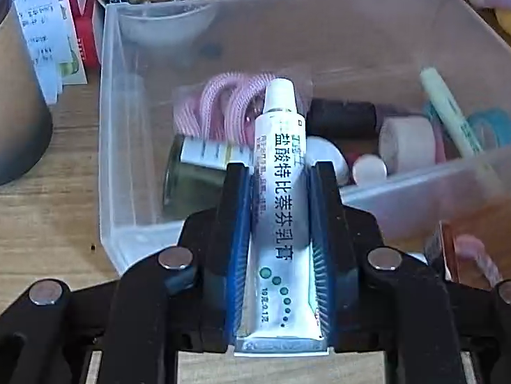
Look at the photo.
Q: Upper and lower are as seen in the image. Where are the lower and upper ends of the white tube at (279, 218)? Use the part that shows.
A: (282, 355) and (276, 78)
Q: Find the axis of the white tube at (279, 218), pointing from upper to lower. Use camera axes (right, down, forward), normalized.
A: [-0.01, 0.88, -0.47]
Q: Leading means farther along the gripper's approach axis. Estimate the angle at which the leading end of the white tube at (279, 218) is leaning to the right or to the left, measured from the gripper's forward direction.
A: to the left by 1°
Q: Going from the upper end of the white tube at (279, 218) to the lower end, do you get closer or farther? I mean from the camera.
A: closer
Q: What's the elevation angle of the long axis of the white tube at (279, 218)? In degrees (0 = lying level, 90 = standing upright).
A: 5°
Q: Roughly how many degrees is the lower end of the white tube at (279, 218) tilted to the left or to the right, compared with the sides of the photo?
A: to the right by 1°
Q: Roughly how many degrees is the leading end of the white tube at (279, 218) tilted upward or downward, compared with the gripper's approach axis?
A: upward by 30°
